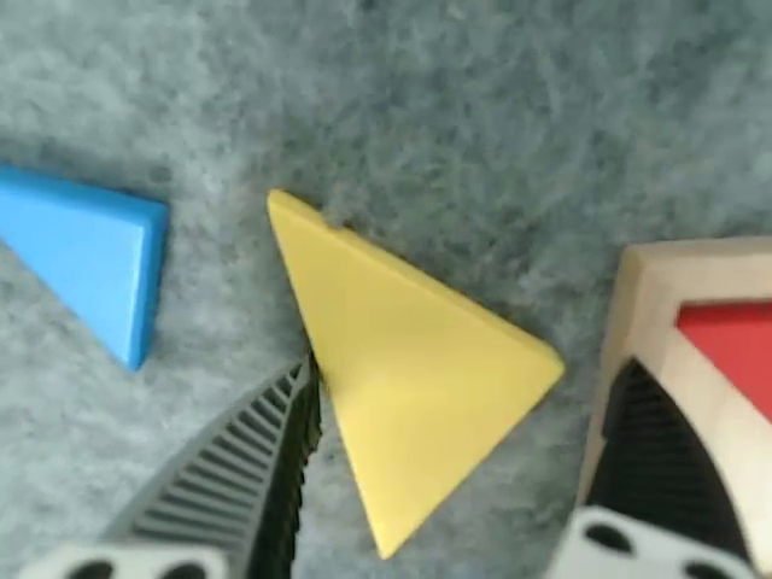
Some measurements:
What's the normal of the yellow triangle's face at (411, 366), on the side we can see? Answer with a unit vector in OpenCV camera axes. x=0.06, y=0.37, z=-0.93
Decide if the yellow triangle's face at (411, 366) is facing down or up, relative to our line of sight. down
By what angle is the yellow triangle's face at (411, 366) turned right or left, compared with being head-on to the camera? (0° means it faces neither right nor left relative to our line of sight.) 7° right
